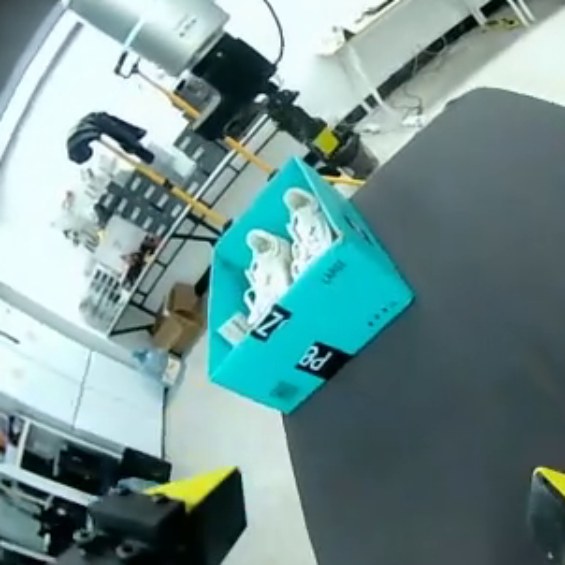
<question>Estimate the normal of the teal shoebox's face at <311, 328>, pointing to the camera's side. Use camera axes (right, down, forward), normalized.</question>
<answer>[0.15, 0.53, -0.83]</answer>
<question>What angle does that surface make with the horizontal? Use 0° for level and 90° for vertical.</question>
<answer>89 deg</answer>
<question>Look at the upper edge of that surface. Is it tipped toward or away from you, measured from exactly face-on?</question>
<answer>toward me</answer>
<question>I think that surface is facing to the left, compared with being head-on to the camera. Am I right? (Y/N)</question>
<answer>N</answer>
